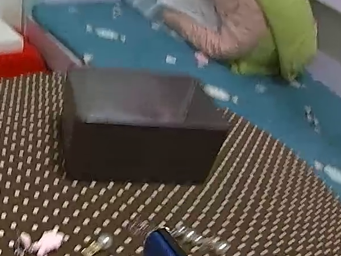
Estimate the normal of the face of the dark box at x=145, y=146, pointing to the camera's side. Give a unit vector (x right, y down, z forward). (0.31, 0.59, -0.74)
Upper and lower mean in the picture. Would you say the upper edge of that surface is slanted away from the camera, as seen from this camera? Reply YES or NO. NO
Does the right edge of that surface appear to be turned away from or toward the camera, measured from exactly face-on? away
